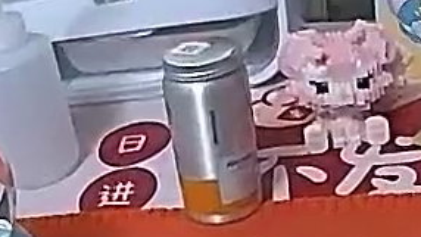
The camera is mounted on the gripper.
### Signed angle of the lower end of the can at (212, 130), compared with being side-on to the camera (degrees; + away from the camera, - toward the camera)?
23

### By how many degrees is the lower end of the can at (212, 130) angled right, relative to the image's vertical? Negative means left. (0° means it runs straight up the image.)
7

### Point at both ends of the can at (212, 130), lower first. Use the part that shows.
(224, 222) and (201, 38)

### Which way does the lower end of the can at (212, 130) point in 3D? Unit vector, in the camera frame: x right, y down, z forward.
(0.12, 0.92, 0.37)

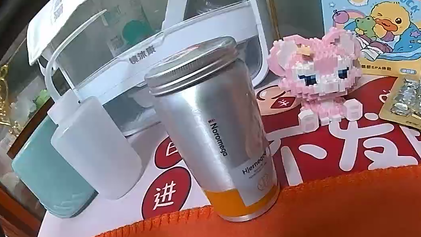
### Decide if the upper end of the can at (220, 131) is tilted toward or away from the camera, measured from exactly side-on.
Toward

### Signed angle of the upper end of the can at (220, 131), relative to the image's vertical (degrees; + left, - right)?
18

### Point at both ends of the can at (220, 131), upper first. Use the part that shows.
(193, 45) and (251, 219)

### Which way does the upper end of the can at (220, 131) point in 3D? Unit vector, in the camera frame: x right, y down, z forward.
(-0.32, -0.88, -0.36)

